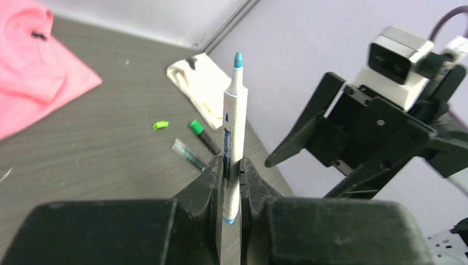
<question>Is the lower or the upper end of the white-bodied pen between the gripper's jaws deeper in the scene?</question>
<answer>Lower.</answer>
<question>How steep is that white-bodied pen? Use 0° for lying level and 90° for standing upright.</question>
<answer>47°.</answer>
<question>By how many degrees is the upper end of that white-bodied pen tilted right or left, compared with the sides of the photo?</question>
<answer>3° right.</answer>
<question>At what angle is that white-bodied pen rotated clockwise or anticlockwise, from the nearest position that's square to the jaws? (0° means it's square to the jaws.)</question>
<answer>3° clockwise.</answer>
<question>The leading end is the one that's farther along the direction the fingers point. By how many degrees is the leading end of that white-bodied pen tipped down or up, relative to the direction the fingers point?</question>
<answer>66° up.</answer>
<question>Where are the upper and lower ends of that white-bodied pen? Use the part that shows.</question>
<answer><239, 52> and <229, 223></answer>
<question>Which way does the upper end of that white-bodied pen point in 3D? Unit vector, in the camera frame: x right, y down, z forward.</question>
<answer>[0.05, -0.90, -0.44]</answer>
